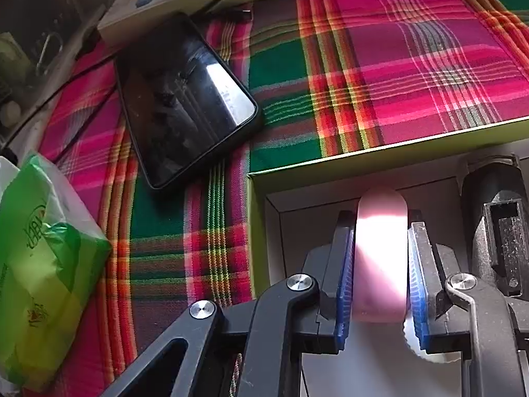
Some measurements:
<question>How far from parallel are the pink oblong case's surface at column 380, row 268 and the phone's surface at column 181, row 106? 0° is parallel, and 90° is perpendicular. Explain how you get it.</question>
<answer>Normal (right, down, forward): x=-0.27, y=-0.20, z=-0.94
Other normal: x=-0.32, y=-0.39, z=-0.86
Result: 12°</answer>
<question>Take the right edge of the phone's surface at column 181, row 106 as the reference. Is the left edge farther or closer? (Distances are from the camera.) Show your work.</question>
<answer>Normal (right, down, forward): x=-0.32, y=-0.39, z=-0.86
Result: farther</answer>
